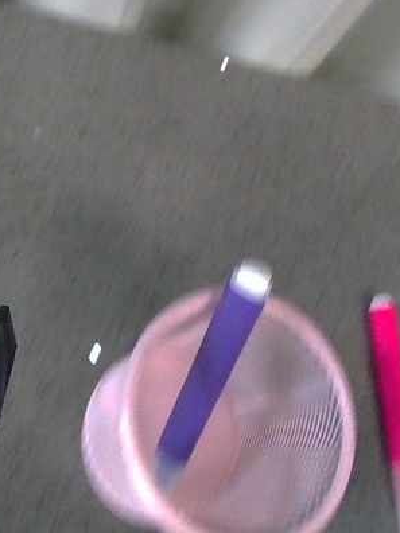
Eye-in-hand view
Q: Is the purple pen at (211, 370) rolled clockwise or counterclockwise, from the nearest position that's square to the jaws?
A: Clockwise
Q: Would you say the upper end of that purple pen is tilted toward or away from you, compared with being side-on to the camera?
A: Toward me
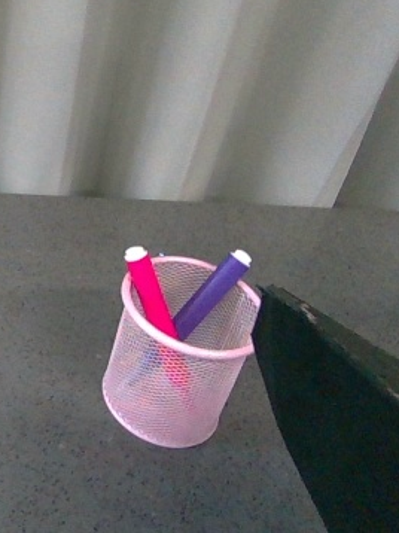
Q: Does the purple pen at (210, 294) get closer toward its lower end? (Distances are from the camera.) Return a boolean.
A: False
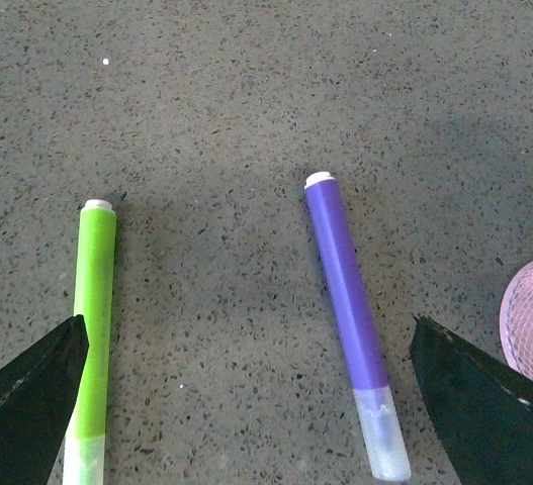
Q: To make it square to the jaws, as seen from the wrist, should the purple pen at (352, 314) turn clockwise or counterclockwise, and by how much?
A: Turn it clockwise by 15°
